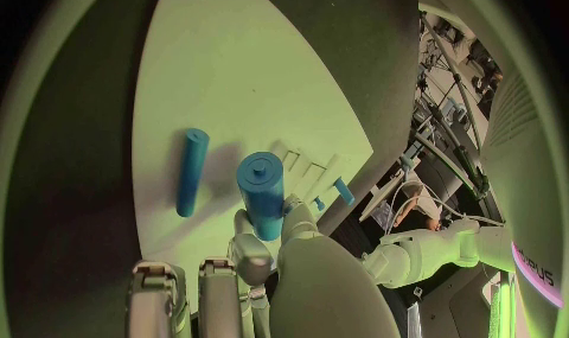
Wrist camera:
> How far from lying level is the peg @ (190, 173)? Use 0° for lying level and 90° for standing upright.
0 degrees
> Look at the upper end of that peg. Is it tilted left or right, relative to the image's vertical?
right
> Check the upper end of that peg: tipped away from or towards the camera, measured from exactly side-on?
towards the camera
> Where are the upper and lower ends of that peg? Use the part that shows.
(200, 130) and (183, 217)
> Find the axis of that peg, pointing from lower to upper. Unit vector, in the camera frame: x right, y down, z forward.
(0.54, -0.77, -0.33)
